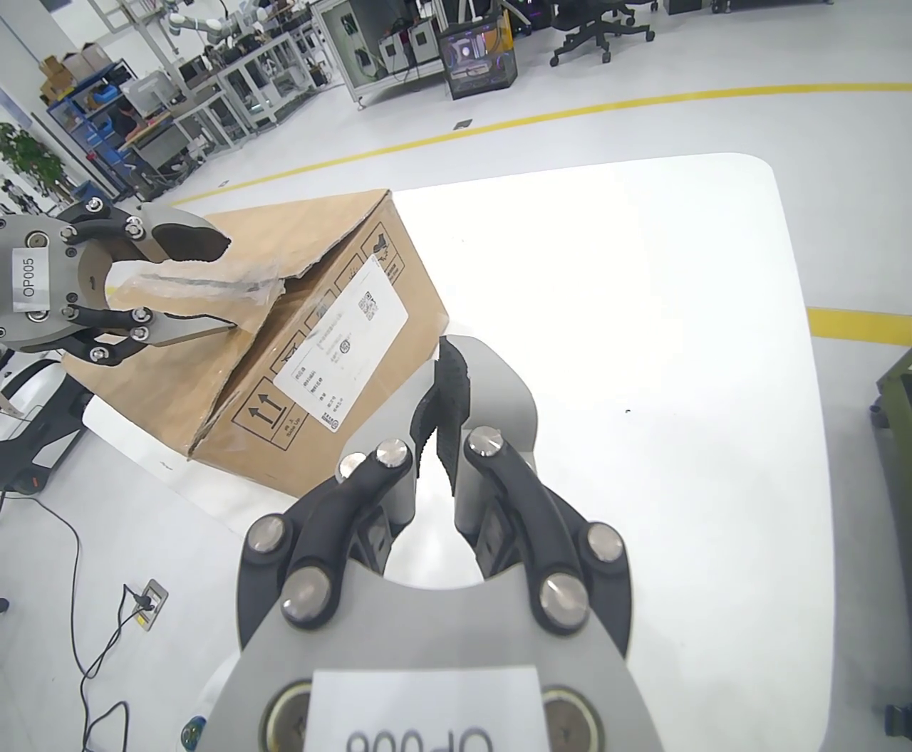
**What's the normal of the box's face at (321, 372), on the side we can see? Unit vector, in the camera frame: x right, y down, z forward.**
x=0.85, y=0.20, z=-0.49

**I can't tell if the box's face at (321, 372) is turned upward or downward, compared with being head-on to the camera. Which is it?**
down

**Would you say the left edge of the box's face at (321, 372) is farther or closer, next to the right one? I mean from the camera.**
closer

